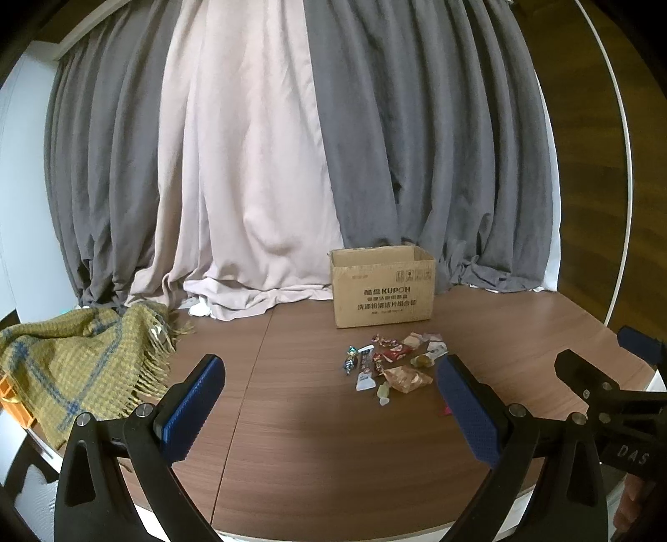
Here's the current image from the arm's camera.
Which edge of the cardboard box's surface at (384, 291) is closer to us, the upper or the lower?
The upper edge.
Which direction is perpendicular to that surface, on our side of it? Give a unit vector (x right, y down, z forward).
x=0.01, y=0.35, z=-0.94
